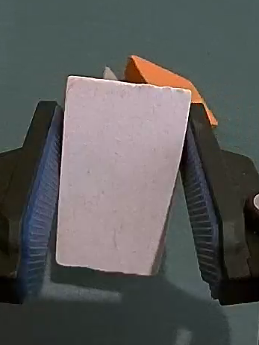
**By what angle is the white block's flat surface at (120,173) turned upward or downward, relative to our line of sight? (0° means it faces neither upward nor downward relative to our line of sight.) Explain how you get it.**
Normal (right, down, forward): [-0.03, 0.50, -0.87]
Result: 30° downward

